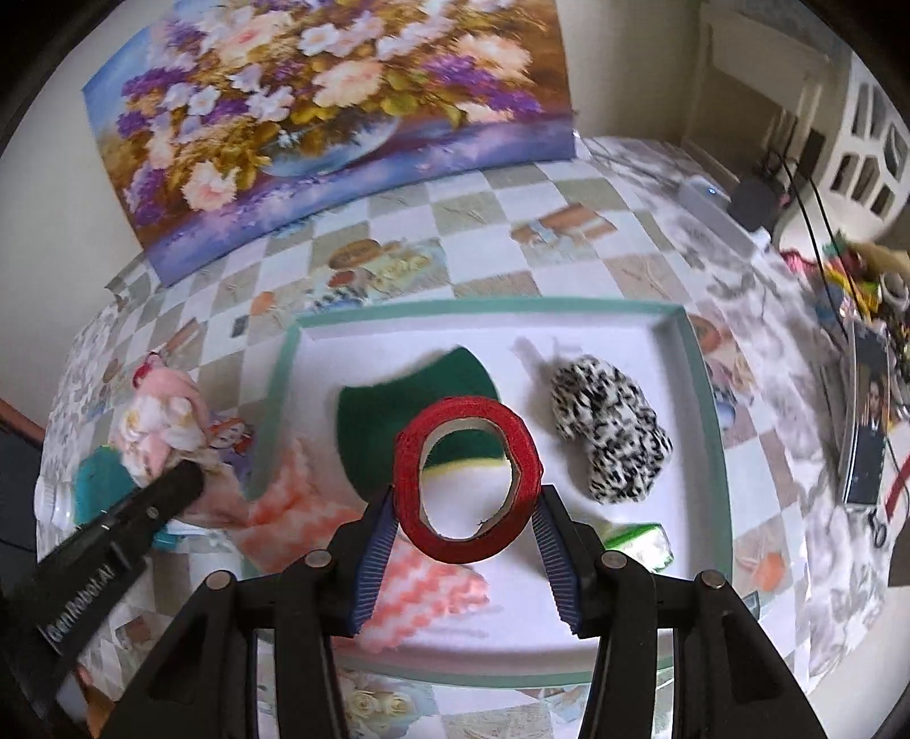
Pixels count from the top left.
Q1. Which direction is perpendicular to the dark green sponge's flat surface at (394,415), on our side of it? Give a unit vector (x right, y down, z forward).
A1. x=-0.13, y=-0.45, z=-0.88

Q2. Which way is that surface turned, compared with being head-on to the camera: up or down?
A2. Up

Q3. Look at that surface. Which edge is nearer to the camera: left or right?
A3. Right

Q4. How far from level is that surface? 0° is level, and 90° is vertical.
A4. 1°

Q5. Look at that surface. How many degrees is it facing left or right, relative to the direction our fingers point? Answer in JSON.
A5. {"direction": "left", "degrees": 8}

